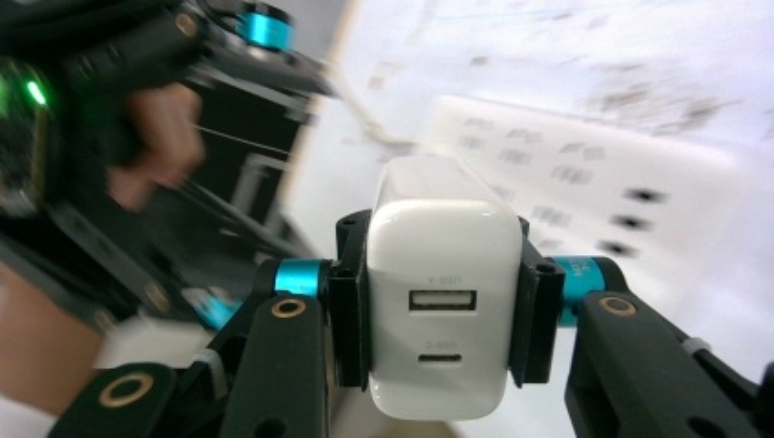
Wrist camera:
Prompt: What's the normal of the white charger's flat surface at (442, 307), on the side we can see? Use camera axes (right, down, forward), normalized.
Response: (-0.02, 0.28, -0.96)

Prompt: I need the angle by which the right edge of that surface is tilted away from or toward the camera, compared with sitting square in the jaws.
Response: Toward by 2 deg.

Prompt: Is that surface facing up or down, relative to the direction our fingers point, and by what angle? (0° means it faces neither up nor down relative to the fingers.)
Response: Up by 2 deg.

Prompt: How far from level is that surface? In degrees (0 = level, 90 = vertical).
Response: 59 deg.

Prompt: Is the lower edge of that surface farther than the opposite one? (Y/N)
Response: Y

